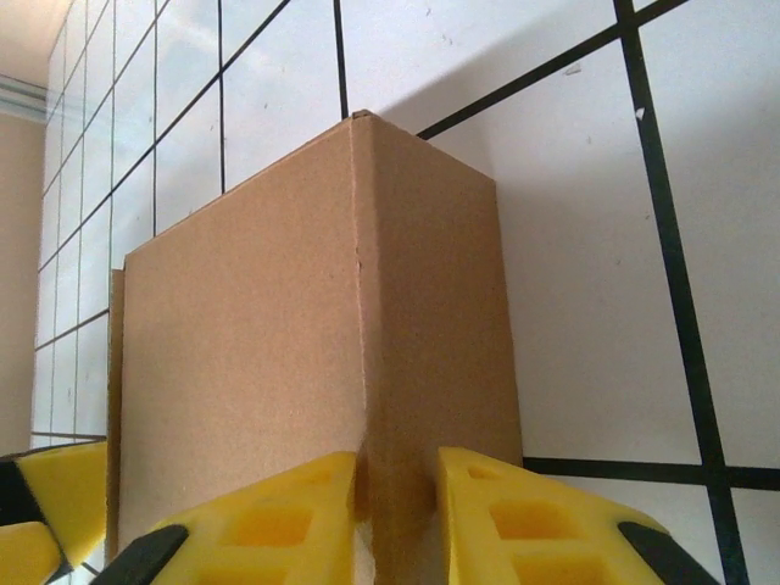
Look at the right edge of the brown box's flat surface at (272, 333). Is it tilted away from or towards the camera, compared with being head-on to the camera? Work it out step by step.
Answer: Normal (right, down, forward): [-0.70, -0.07, -0.71]
Result: Towards
